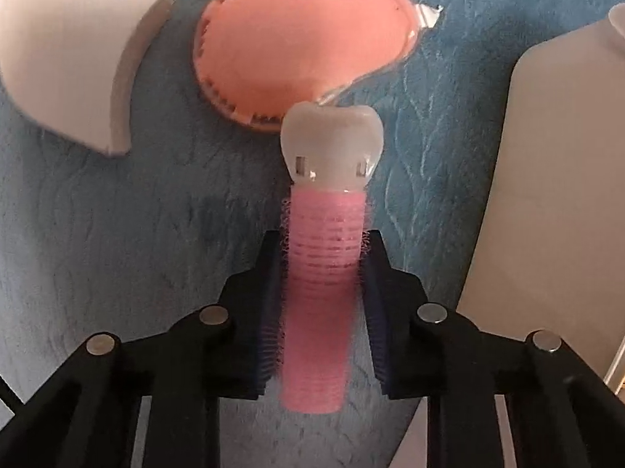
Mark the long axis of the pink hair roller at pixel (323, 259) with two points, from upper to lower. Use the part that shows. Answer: (335, 103) and (309, 414)
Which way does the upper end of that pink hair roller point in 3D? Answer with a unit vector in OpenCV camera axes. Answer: x=0.07, y=-0.95, z=-0.30
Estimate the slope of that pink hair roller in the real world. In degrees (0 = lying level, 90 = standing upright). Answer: 0°
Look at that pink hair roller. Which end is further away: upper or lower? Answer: the lower end
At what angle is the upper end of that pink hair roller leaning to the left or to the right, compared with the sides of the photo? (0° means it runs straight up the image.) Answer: to the right by 5°
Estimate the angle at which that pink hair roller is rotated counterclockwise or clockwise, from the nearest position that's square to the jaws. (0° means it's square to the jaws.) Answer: clockwise by 4°
